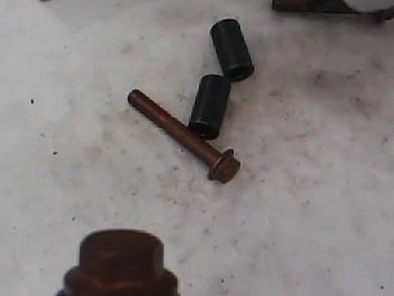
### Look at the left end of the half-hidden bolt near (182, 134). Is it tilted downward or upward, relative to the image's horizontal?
up

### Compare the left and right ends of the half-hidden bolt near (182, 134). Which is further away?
left

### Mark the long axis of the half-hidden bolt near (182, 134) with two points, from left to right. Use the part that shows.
(129, 94) and (236, 175)

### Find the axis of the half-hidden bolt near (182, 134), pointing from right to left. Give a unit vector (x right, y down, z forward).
(-0.76, -0.58, 0.30)

